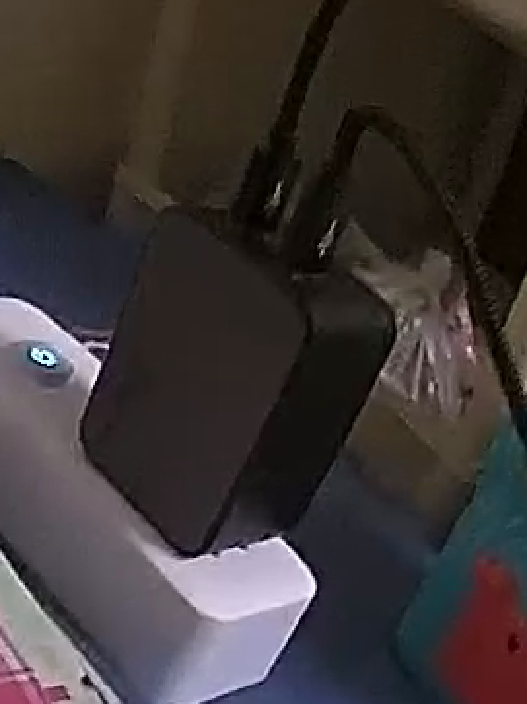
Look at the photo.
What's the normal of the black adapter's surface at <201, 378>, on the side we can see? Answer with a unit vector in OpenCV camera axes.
(-0.54, 0.08, -0.84)
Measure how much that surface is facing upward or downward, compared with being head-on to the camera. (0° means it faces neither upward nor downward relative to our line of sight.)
7 degrees down
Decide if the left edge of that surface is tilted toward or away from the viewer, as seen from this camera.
Away
